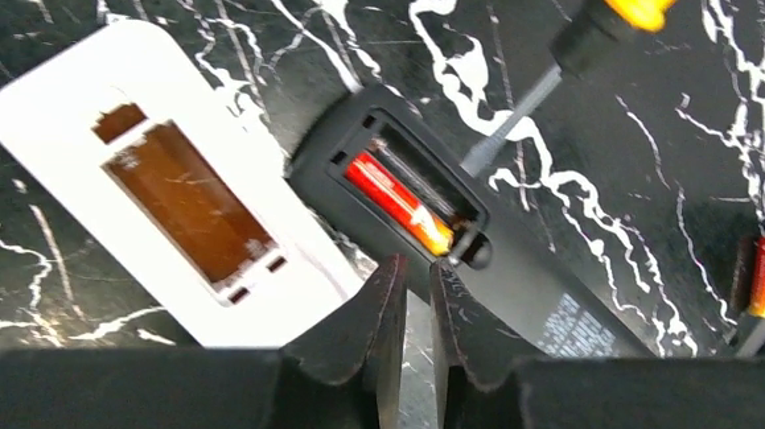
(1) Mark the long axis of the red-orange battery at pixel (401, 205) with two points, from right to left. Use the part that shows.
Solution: (450, 249) and (352, 161)
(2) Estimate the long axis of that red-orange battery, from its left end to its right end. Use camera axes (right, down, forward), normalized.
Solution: x=0.71, y=0.63, z=0.32
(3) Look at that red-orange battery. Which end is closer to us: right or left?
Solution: Left
